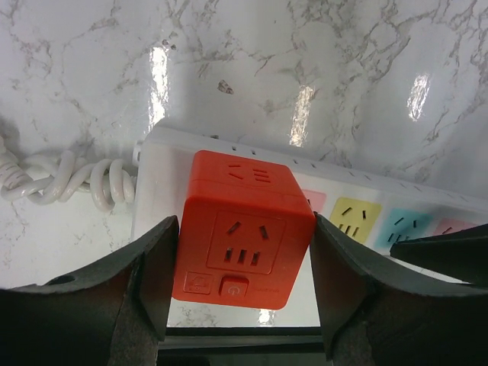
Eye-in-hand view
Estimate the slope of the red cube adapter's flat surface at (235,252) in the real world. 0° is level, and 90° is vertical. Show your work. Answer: Normal (right, down, forward): x=0.09, y=0.39, z=-0.92
Up: x=0.09, y=0.42, z=-0.90
Result: 2°
